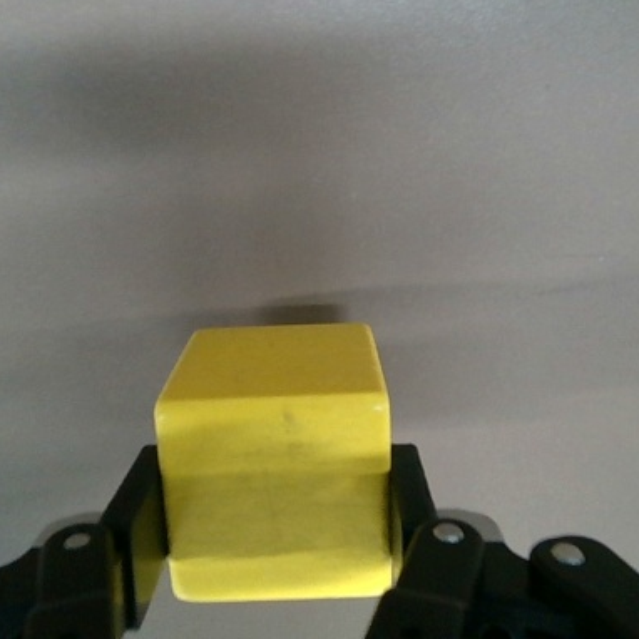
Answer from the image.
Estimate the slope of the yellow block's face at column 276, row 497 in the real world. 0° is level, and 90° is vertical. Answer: 11 deg
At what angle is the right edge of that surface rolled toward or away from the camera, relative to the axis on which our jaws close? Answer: Toward by 1 deg
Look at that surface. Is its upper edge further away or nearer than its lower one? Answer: Nearer
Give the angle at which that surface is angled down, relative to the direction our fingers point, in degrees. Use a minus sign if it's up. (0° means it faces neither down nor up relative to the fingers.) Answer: 1
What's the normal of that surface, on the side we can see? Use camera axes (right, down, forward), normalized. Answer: (-0.01, 0.26, -0.97)
